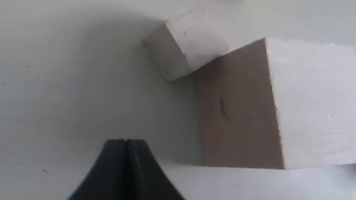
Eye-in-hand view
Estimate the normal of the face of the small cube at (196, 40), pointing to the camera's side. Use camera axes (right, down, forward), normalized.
x=0.52, y=-0.19, z=-0.83
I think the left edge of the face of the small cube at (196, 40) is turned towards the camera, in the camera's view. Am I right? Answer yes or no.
yes
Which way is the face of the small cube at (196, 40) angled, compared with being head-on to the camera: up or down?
up
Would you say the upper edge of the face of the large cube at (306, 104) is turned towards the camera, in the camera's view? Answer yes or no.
no
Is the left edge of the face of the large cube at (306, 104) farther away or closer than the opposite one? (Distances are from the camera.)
closer
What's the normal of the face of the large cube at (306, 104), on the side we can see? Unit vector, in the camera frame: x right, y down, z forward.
x=0.49, y=-0.22, z=-0.84
